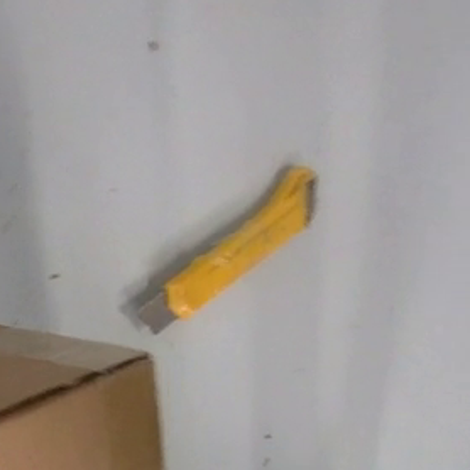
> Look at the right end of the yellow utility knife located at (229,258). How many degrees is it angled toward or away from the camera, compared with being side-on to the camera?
Away from the camera by 46 degrees.
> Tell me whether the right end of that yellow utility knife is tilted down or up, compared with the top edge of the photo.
Up.
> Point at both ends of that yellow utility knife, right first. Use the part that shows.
(322,182) and (147,325)
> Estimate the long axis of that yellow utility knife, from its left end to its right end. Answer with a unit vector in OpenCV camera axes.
(0.53, -0.44, 0.72)
